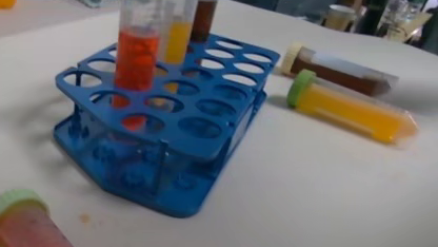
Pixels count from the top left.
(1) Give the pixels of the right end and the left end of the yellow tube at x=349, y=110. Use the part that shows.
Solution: x=413, y=135 and x=291, y=87
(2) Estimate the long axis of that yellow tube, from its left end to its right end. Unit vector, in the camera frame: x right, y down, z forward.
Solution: [0.84, 0.42, -0.34]
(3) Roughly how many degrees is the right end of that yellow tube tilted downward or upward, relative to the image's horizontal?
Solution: Downward by 22°.
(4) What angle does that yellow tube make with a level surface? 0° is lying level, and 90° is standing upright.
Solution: 2°.
